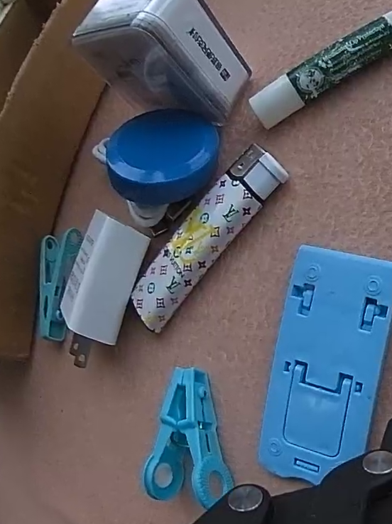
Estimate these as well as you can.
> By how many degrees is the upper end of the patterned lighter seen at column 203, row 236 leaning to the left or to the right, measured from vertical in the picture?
right by 38 deg
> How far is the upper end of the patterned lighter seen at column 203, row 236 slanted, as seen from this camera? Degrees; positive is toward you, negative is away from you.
12
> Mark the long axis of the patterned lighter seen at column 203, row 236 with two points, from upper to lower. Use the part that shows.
column 272, row 155 and column 141, row 322
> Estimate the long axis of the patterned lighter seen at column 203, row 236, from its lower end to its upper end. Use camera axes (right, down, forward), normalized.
x=0.62, y=-0.74, z=-0.25
